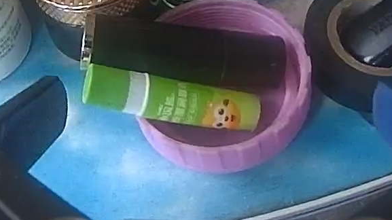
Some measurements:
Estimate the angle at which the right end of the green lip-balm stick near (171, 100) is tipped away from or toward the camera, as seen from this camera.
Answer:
away by 16°
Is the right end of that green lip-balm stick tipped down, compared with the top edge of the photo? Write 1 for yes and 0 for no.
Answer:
1
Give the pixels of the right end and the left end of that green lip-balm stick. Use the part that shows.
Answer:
(259, 115) and (83, 82)
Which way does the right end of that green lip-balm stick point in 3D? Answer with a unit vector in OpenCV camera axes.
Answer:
[0.94, 0.16, 0.31]
